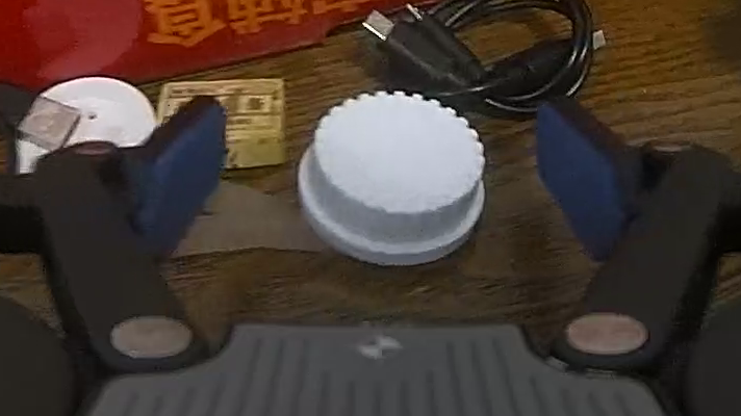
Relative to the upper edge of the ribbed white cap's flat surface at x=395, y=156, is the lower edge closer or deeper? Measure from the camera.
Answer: closer
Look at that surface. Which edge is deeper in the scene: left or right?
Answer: the right edge
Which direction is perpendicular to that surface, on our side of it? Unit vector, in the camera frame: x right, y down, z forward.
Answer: x=0.10, y=-0.58, z=-0.81
